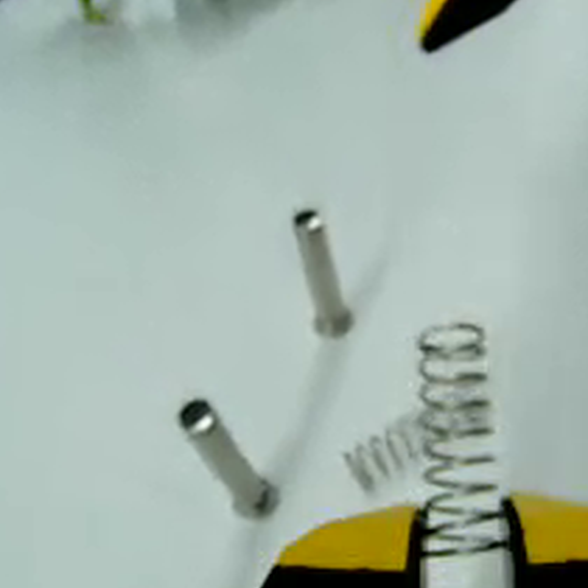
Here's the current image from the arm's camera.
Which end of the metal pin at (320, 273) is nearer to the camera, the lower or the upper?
upper
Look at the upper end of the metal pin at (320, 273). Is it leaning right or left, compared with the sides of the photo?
left
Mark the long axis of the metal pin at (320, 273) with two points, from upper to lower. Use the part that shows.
(305, 210) and (337, 337)
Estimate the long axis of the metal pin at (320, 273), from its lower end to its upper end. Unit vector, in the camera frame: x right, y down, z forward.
x=-0.21, y=-0.68, z=-0.70
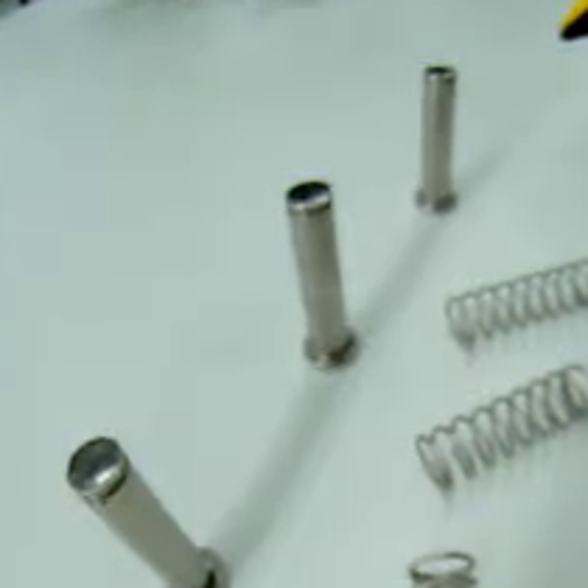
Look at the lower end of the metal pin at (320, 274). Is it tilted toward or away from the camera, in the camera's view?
away
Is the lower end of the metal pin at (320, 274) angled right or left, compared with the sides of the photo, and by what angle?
9 degrees right
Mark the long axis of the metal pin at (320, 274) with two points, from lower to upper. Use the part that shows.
(335, 367) and (306, 182)
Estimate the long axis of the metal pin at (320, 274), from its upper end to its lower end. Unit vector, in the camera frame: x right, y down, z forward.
x=0.16, y=0.72, z=0.68
